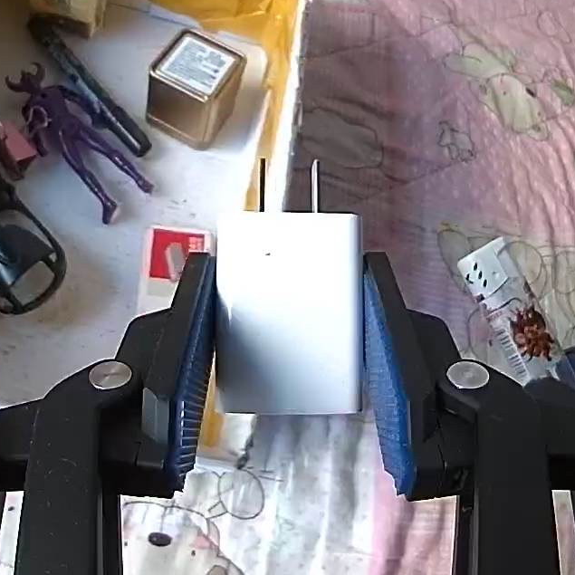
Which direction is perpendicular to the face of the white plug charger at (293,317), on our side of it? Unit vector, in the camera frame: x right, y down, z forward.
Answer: x=0.01, y=-0.05, z=-1.00
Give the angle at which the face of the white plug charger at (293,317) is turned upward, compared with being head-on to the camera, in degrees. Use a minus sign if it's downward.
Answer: 0
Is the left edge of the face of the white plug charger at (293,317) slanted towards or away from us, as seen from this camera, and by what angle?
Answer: 1° towards us.
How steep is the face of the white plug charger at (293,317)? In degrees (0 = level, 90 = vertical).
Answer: 23°.
